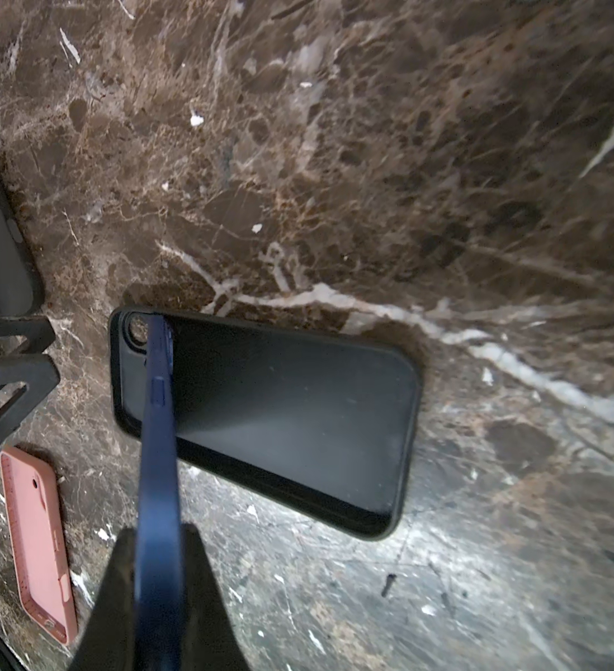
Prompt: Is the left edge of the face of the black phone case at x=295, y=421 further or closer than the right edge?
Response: further

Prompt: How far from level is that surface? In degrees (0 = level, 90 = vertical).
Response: 1°

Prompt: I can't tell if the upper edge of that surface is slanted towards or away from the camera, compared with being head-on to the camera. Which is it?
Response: towards

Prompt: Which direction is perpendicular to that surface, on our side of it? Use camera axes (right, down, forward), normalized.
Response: (-0.28, 0.16, -0.95)

